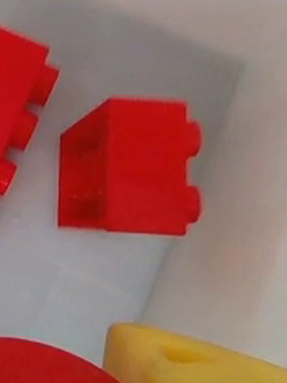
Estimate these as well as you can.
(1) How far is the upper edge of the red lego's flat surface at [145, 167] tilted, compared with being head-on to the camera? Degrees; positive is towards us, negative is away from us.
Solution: -6
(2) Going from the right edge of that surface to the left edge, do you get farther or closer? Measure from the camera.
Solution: closer
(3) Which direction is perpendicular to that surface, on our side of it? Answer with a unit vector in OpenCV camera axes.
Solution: [0.26, -0.07, -0.96]
